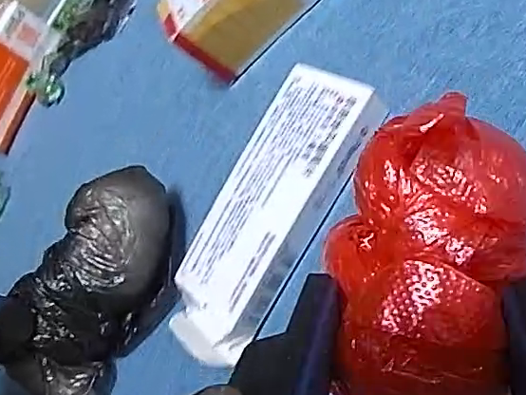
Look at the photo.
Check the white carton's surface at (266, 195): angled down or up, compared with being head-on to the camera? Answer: up
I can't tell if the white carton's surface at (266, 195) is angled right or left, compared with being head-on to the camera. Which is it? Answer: left
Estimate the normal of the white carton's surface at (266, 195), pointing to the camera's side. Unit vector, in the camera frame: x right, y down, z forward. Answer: [-0.64, -0.39, -0.67]
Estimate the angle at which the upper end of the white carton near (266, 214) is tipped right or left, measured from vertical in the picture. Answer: right by 29°
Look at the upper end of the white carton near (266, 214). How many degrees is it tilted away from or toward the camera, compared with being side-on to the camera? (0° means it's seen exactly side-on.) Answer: 0°
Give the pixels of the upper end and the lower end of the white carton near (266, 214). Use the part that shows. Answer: (346, 73) and (190, 356)
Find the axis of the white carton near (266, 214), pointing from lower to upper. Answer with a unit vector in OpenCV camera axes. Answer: [0.49, -0.87, 0.02]
